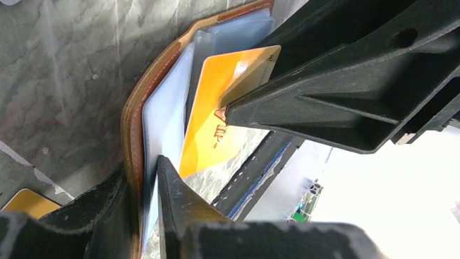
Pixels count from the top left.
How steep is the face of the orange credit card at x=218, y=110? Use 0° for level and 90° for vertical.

18 degrees

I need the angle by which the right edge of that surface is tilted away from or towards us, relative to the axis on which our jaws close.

27 degrees away from us

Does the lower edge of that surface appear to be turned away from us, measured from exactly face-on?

yep

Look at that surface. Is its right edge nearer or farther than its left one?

farther

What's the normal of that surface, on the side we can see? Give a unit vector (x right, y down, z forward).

(0.58, 0.63, -0.52)

